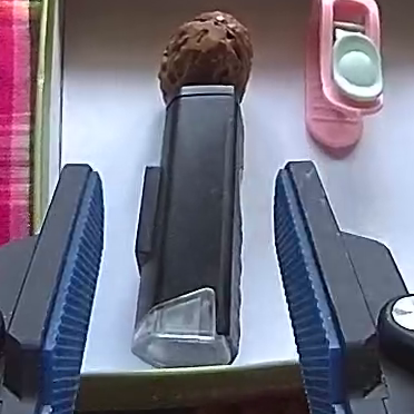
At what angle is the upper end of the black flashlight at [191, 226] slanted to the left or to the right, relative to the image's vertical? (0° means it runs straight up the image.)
4° right.
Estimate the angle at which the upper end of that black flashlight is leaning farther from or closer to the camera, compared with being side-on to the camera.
30° farther.
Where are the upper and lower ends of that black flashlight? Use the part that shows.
[202, 84] and [180, 368]
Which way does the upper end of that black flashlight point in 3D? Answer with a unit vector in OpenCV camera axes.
x=0.05, y=-0.86, z=0.50
